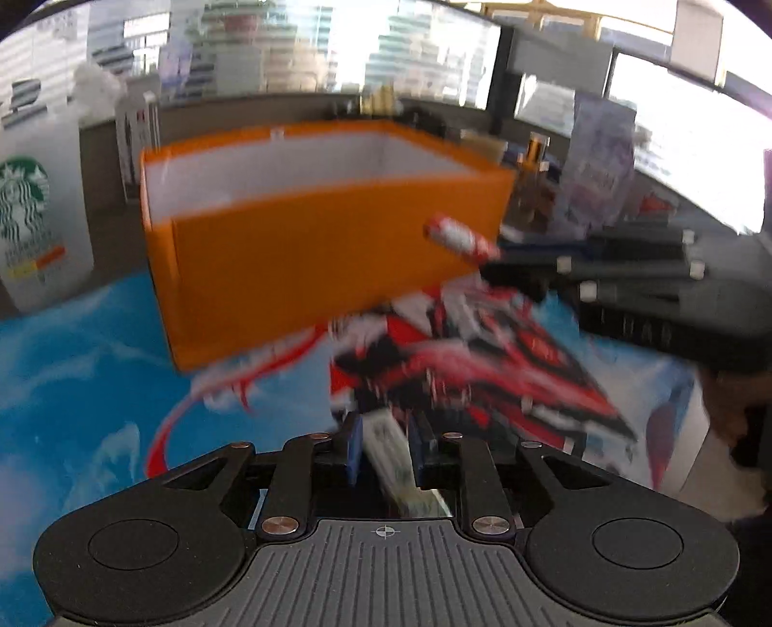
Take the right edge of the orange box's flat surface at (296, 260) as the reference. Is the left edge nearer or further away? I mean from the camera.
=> nearer
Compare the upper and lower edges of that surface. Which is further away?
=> lower
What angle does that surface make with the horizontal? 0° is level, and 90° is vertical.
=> 88 degrees
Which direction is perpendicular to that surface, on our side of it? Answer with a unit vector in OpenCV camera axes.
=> [0.57, 0.54, -0.62]
